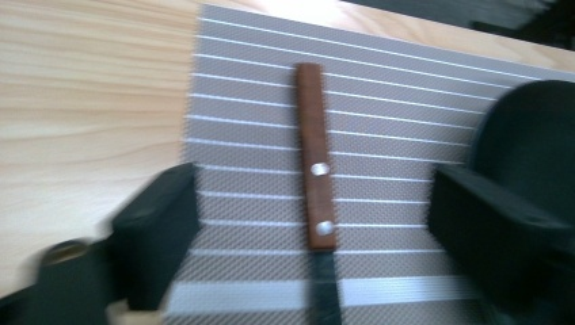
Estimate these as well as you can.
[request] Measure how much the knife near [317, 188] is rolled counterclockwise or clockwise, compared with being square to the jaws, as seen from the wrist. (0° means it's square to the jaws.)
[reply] counterclockwise by 3 deg
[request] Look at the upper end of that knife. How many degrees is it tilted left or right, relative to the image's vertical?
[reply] left by 5 deg
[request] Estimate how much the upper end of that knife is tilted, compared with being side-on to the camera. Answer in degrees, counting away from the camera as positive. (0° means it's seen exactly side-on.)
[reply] 16
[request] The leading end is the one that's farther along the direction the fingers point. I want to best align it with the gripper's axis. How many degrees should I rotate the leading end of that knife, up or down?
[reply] turn it down by 54 deg
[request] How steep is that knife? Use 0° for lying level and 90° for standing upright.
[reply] 2 deg
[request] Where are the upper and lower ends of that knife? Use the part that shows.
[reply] [307, 63] and [328, 324]
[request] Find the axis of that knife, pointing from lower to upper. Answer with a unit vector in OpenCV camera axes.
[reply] [-0.05, -0.95, 0.32]
